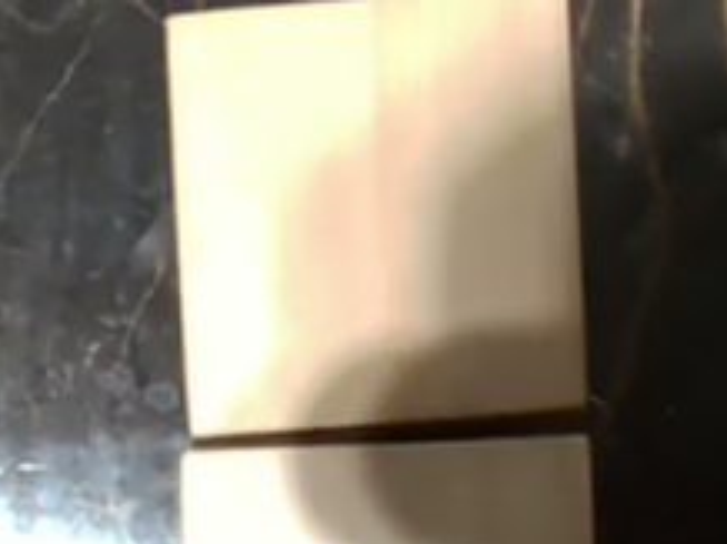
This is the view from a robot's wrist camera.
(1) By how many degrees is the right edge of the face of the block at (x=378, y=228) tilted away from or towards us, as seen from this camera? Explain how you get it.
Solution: Normal (right, down, forward): x=0.11, y=-0.20, z=-0.97
Result: Away from us by 7 deg
